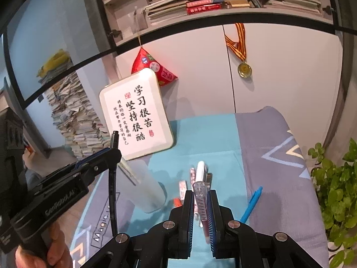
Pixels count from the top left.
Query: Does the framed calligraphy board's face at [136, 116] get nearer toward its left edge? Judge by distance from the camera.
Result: No
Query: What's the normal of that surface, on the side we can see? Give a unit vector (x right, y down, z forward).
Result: (-0.07, 0.18, -0.98)
